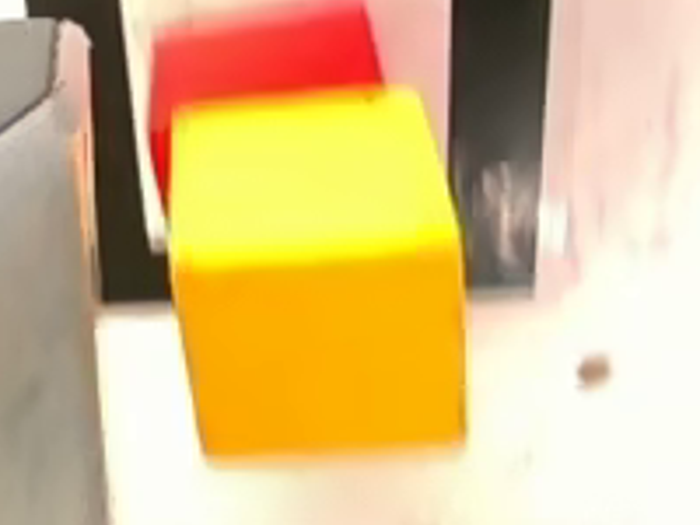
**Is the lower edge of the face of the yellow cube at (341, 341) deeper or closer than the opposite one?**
deeper

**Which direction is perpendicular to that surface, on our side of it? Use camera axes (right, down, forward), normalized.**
x=0.09, y=0.58, z=-0.81

